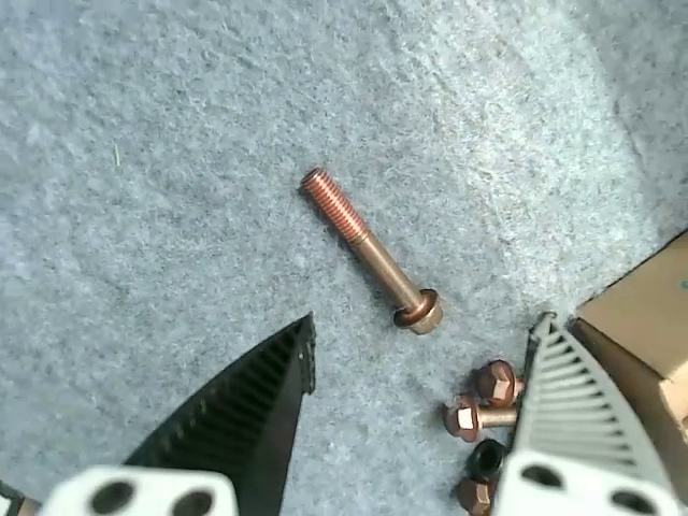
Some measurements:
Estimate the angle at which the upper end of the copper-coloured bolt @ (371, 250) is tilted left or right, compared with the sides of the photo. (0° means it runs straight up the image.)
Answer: Left by 38°
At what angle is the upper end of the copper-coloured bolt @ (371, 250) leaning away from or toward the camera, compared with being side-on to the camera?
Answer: Toward by 21°
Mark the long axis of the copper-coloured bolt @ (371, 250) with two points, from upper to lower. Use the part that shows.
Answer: (309, 172) and (433, 329)
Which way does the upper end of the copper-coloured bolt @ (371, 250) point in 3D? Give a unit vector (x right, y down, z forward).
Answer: x=-0.60, y=-0.73, z=-0.32
